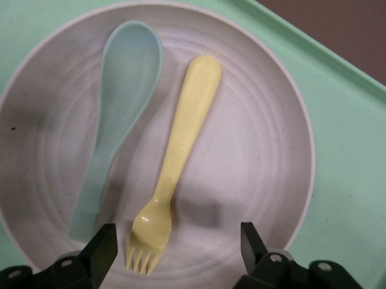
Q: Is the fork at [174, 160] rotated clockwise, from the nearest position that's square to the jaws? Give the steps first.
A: Ends: upper [209, 56]; lower [136, 272]
Axis, lower to upper (right, down, forward): (0.32, -0.95, -0.04)
Fingers: (0.00, -0.11, 0.99)
Result: yes
